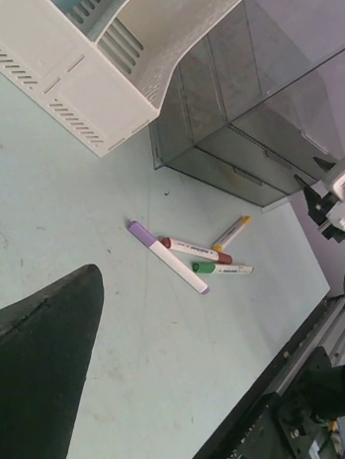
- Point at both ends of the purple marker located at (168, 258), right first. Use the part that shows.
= (207, 293) and (129, 223)
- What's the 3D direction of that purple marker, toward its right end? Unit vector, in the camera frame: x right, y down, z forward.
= (0.67, 0.64, 0.38)
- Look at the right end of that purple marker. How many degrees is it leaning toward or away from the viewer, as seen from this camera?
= 25° away from the viewer
